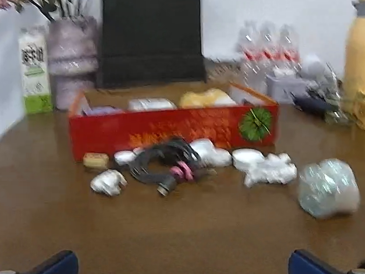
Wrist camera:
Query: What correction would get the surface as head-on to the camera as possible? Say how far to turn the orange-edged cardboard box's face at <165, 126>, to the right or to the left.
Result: turn it left by 10 degrees
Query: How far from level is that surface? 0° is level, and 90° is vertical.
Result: 88 degrees
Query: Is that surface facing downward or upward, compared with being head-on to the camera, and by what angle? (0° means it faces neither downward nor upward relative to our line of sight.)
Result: down by 18 degrees
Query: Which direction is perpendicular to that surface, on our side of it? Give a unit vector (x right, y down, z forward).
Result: (0.21, 0.33, -0.92)
